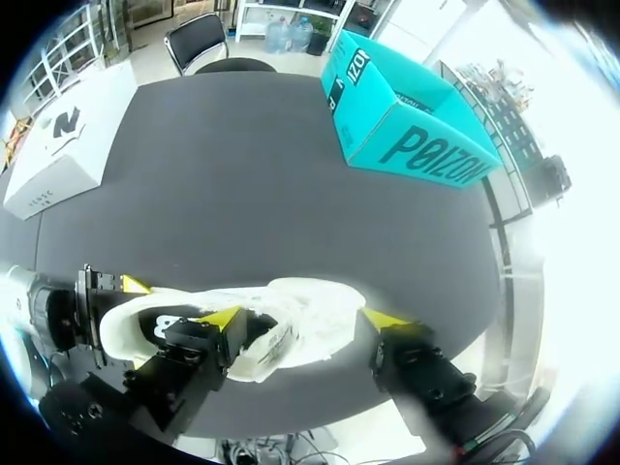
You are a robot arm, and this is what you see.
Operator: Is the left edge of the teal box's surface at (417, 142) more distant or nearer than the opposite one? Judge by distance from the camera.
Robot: Nearer.
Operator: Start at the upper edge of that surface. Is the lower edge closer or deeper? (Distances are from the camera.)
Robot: Deeper.
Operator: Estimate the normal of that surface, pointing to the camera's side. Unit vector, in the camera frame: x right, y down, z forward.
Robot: [0.10, 0.96, -0.27]
